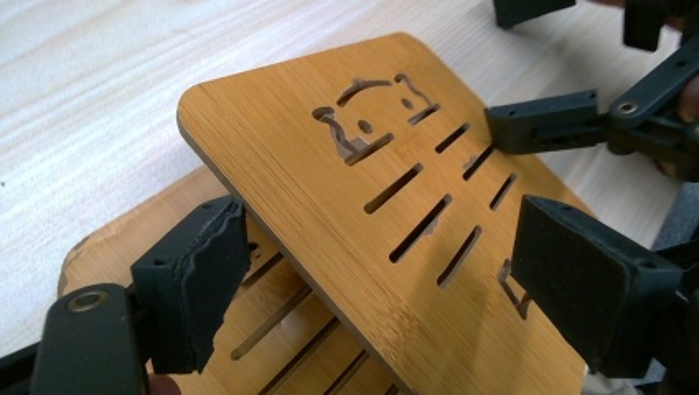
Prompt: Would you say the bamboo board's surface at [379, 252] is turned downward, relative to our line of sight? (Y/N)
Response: N

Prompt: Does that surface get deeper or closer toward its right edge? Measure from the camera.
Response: deeper

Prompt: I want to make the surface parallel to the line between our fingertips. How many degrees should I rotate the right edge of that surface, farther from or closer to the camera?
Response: turn it 24° closer to the camera

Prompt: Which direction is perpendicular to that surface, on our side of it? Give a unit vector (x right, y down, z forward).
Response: x=0.40, y=-0.45, z=-0.80

